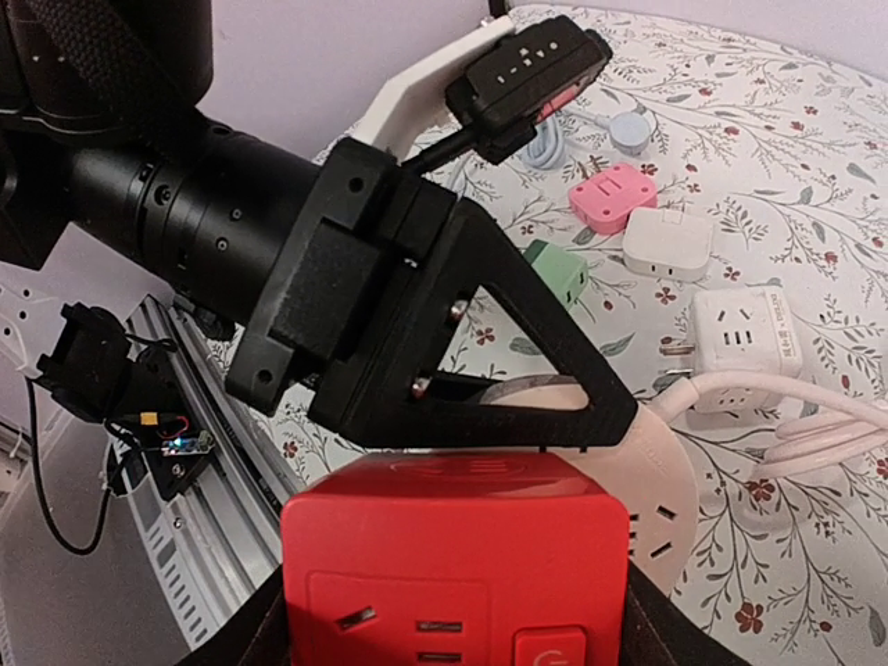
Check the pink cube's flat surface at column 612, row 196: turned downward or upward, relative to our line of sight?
Upward.
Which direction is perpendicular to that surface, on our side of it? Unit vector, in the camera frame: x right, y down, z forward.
[-0.33, -0.50, -0.80]
